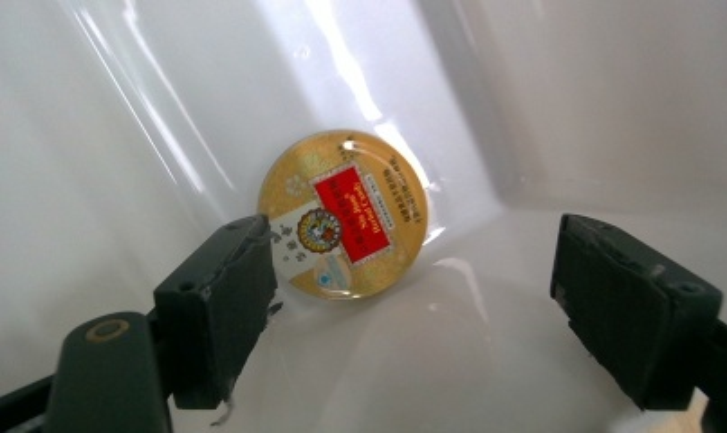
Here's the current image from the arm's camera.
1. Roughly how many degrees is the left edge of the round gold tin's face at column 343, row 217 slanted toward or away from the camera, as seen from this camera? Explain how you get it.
Normal (right, down, forward): (0.10, 0.13, -0.99)
Result: Toward by 3 deg.
